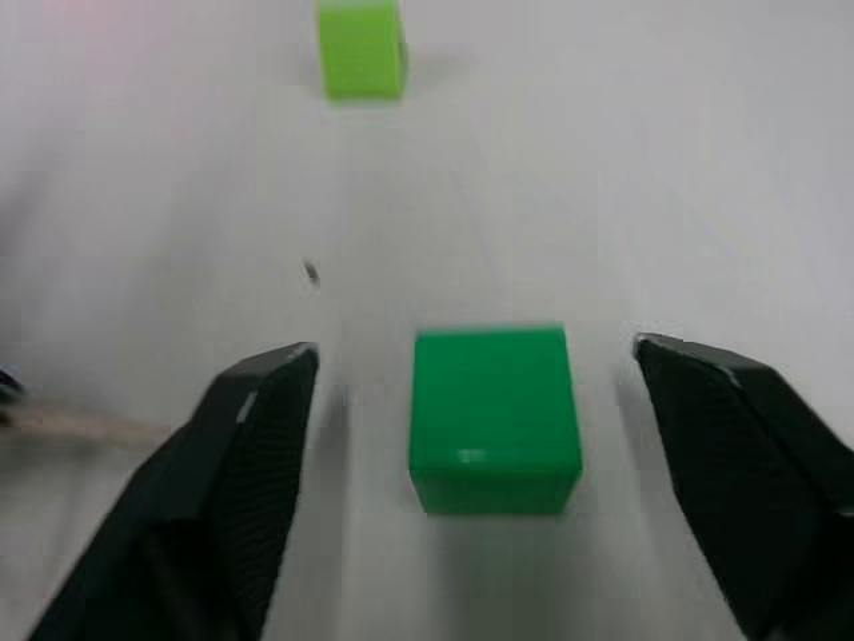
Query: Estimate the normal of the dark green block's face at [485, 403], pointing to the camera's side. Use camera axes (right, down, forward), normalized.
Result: [-0.09, -0.54, -0.84]
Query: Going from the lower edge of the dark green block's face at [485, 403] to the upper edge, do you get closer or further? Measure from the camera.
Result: further
